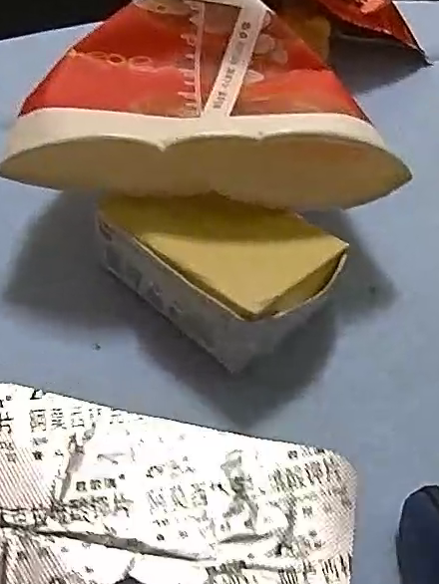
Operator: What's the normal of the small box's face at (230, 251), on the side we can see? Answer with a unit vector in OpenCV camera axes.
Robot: x=0.10, y=-0.72, z=-0.69
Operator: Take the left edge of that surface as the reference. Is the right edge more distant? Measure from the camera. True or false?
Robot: True
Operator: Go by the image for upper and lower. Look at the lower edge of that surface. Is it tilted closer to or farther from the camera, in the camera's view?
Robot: Closer to the camera
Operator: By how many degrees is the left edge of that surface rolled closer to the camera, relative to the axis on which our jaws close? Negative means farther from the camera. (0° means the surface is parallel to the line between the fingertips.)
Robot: 0
